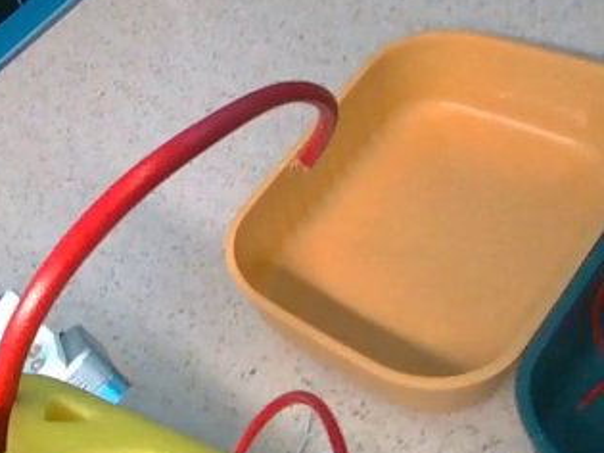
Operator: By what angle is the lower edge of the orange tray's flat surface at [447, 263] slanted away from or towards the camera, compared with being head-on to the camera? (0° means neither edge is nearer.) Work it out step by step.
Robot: Normal (right, down, forward): (-0.09, -0.56, -0.82)
Result: 32 deg towards
